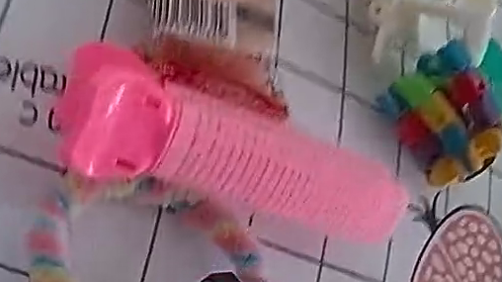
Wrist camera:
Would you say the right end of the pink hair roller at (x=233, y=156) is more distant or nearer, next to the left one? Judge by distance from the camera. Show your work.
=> Ends: right (x=404, y=213); left (x=58, y=100)
Axis, left to right (right, down, forward): x=0.82, y=0.27, z=0.51
Result: More distant
